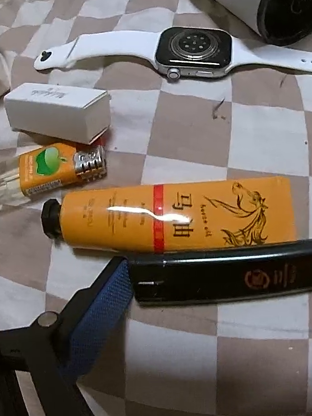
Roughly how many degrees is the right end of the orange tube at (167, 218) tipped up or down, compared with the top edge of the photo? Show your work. Ends: right (293, 209); left (42, 222)
Result: 3 degrees up
